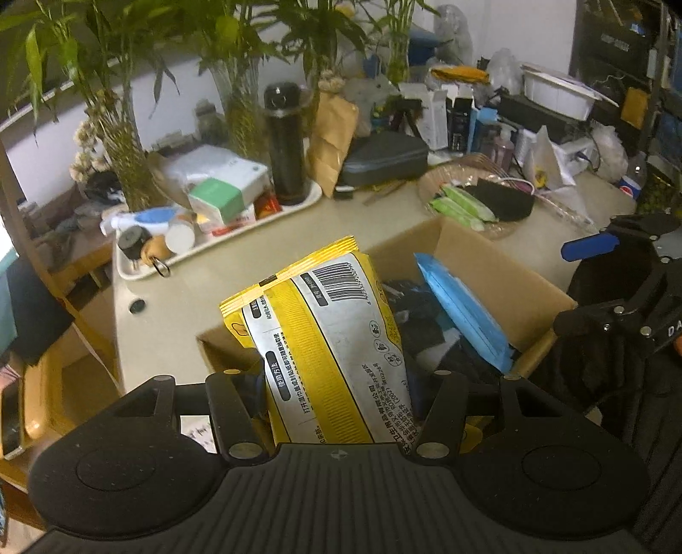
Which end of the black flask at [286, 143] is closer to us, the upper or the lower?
upper

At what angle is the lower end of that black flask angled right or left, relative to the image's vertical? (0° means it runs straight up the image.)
6 degrees right

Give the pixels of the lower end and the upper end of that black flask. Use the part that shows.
[293, 205] and [281, 82]

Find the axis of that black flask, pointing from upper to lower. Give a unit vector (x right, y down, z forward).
(0.01, 0.70, 0.72)

